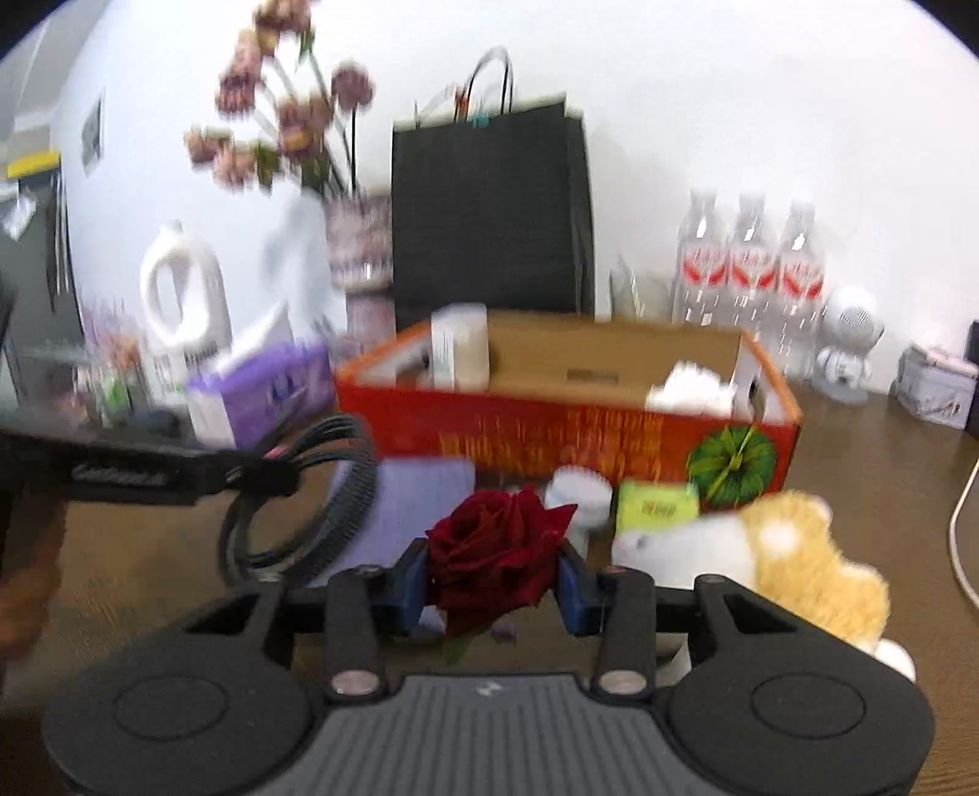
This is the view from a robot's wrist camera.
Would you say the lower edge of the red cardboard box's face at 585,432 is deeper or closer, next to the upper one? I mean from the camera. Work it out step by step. Normal (right, down, forward): [-0.41, 0.39, -0.82]
Result: Deeper.
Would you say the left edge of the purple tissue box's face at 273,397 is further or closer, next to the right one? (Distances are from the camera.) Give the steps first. Normal (right, down, forward): [0.87, 0.12, -0.47]
Result: Closer.
